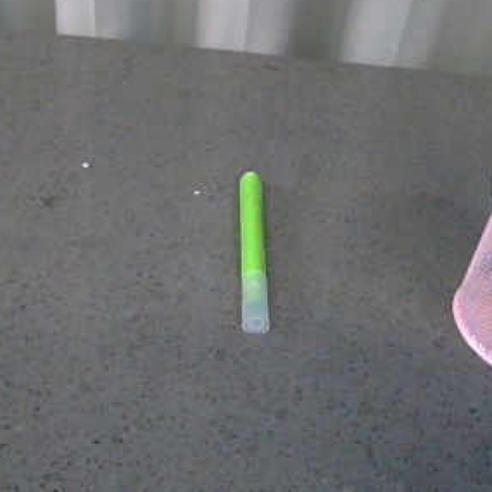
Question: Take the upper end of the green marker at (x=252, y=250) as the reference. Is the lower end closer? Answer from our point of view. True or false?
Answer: True

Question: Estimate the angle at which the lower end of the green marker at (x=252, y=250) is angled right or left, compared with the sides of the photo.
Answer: Right by 2°

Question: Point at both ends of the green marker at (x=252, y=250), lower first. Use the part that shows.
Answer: (x=255, y=332) and (x=250, y=171)

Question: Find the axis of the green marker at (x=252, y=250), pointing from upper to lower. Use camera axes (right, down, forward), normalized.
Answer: (0.01, 0.71, -0.71)

